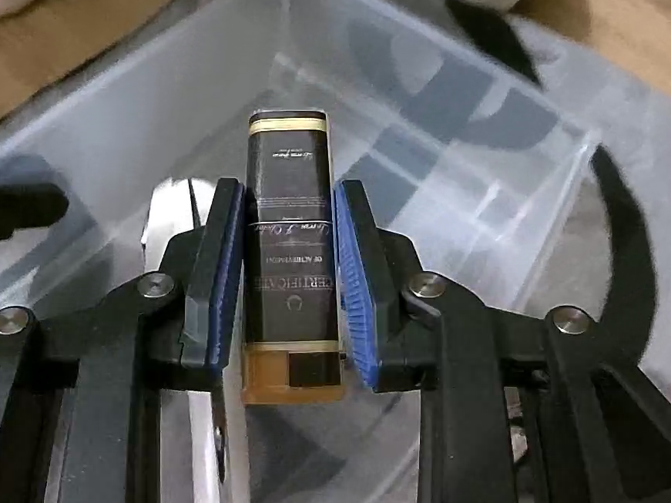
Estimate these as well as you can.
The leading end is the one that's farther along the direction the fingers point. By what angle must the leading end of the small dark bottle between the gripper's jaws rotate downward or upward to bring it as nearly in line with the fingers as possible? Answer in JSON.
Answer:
{"turn": "down", "degrees": 39}
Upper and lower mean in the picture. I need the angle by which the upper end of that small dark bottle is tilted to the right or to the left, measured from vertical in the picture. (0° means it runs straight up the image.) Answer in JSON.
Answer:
{"direction": "left", "degrees": 1}
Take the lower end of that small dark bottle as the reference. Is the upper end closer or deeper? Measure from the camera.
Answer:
Deeper
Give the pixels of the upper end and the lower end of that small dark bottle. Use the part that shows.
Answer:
(288, 109) and (293, 405)
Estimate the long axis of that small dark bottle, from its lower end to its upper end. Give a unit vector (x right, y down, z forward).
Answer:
(-0.06, -0.96, 0.27)
